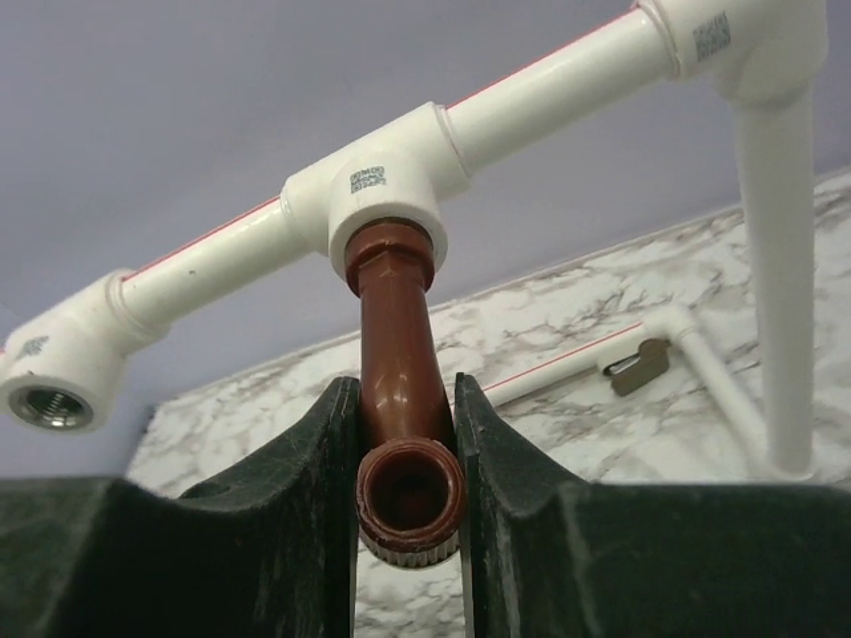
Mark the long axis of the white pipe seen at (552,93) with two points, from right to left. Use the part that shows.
(664,36) and (455,142)
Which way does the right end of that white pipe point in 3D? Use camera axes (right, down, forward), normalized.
[0.89, -0.40, -0.21]
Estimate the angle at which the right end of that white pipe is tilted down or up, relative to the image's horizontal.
27 degrees up
